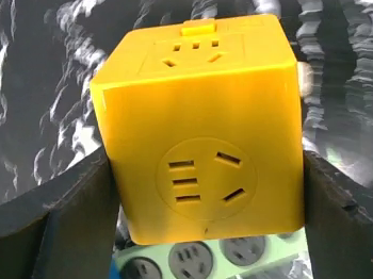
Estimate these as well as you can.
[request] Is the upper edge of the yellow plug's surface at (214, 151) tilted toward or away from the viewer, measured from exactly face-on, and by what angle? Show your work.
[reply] Normal (right, down, forward): x=-0.07, y=0.41, z=-0.91
Result: 26° toward
